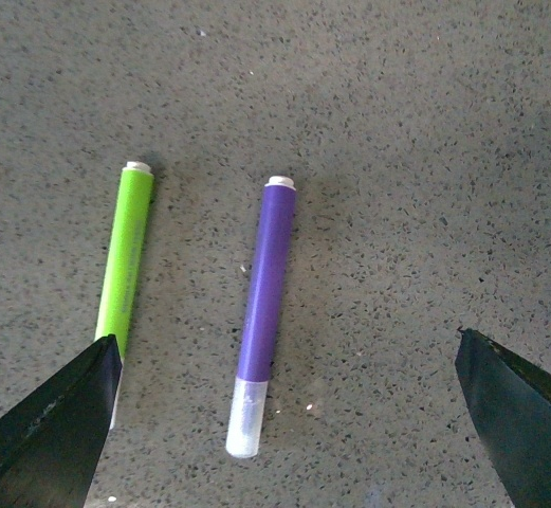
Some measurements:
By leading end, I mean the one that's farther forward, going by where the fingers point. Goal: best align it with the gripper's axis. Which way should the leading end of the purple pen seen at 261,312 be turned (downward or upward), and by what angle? Turn it downward by 58 deg.
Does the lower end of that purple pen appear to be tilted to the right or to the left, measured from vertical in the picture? To the left.
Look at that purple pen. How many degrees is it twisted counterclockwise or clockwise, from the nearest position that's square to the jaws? Clockwise by 9 deg.
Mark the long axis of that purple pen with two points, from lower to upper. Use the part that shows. 240,458 and 281,176
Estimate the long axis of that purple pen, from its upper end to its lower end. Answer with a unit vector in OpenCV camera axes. [-0.14, 0.99, -0.07]
